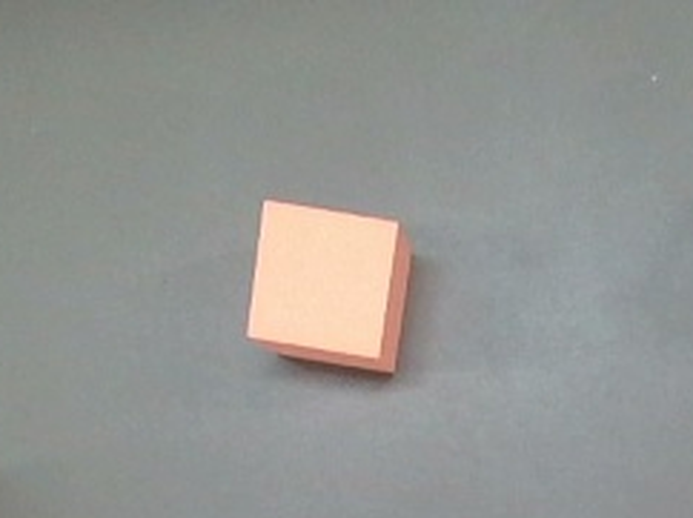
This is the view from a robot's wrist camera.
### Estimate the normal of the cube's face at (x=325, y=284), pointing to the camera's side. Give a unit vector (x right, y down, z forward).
x=-0.14, y=-0.16, z=-0.98

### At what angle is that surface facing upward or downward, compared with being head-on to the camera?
8 degrees up

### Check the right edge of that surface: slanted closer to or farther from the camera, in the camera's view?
closer

